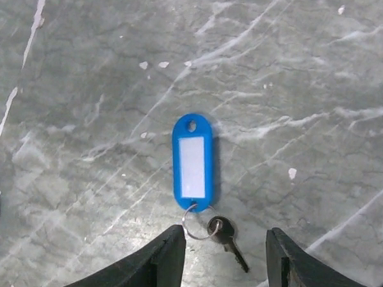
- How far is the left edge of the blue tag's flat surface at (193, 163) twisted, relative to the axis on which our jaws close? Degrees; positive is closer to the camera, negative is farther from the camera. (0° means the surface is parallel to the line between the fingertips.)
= -17
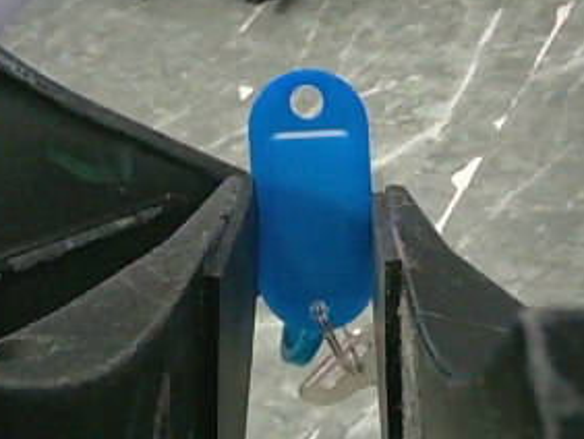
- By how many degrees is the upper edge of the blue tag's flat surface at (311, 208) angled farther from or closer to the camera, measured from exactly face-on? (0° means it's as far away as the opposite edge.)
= Closer to the camera by 12 degrees.
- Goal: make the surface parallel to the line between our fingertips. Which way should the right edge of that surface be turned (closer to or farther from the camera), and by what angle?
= Turn it farther from the camera by 4 degrees.
